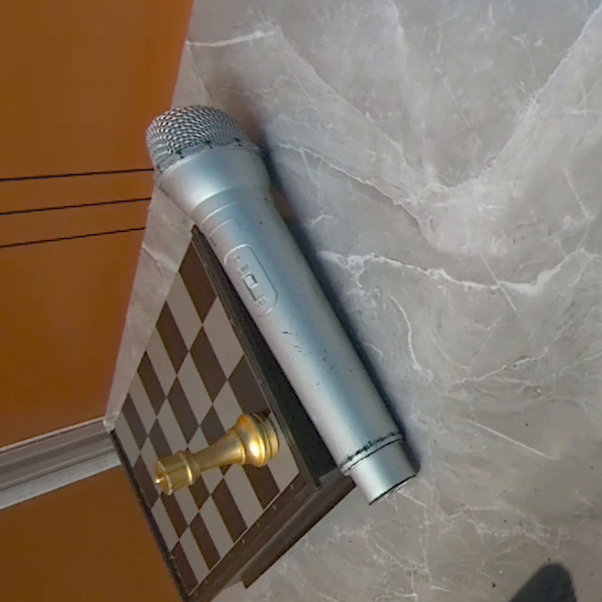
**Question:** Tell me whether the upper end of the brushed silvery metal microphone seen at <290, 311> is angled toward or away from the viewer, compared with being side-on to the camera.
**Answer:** Away.

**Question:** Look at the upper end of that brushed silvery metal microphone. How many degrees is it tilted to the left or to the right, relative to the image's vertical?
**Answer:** 29° left.

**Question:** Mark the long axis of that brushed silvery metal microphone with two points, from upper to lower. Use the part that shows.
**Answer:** <176, 107> and <390, 490>

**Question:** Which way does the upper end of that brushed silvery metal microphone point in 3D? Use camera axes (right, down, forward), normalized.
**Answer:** x=-0.42, y=-0.85, z=0.33

